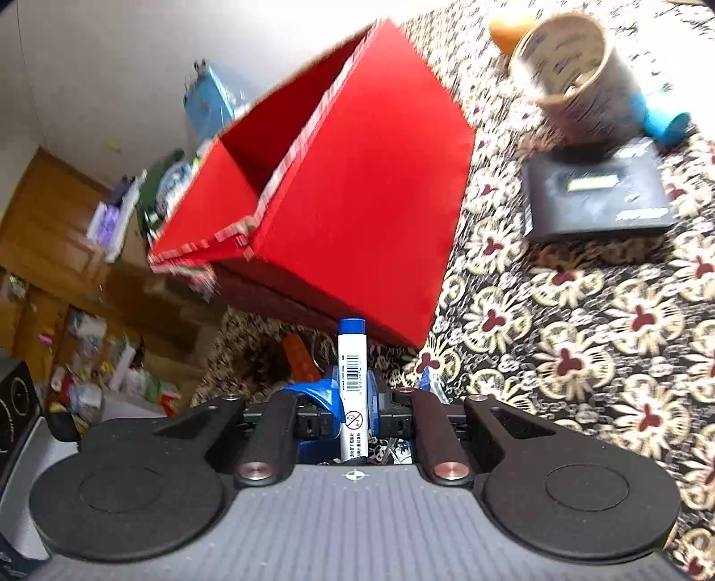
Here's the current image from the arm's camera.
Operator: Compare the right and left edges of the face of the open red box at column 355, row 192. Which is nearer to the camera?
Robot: left
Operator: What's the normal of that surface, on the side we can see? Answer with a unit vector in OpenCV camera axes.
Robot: x=0.70, y=0.06, z=-0.72
